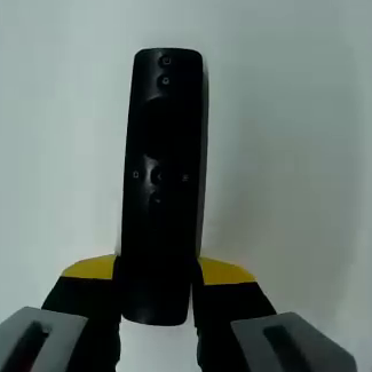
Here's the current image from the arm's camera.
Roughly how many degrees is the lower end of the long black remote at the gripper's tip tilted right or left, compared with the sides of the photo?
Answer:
3° left
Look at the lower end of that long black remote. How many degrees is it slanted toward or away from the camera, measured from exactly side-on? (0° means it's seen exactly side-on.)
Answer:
3° away
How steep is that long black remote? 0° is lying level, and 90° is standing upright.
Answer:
3°
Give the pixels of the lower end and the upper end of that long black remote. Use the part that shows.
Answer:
(153, 324) and (169, 48)
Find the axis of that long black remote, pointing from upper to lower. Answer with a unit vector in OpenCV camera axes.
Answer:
[-0.05, 1.00, 0.02]
